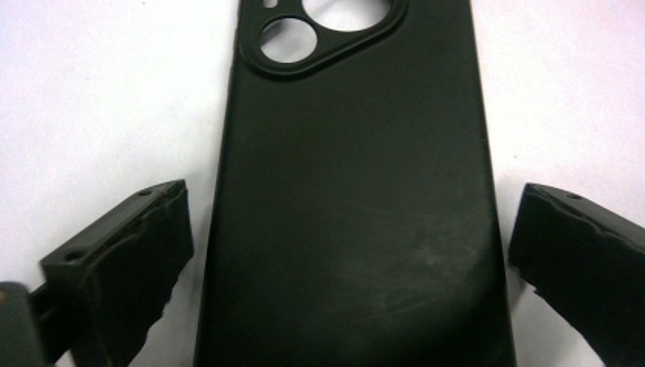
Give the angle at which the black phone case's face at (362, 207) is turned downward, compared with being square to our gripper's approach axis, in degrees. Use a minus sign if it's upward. -34
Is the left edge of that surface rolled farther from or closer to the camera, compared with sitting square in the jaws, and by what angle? 0°.
